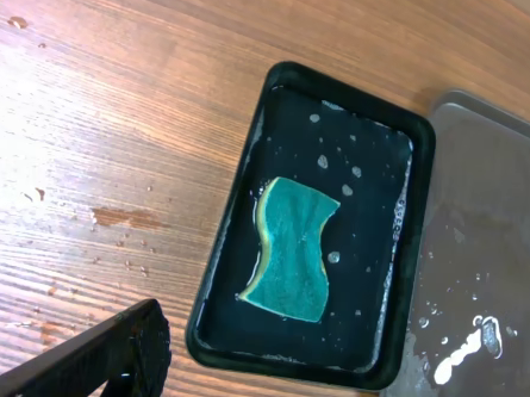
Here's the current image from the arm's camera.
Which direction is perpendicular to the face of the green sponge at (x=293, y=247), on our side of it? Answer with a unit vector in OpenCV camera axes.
x=0.17, y=-0.11, z=-0.98
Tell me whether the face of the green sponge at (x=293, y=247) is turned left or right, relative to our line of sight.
right
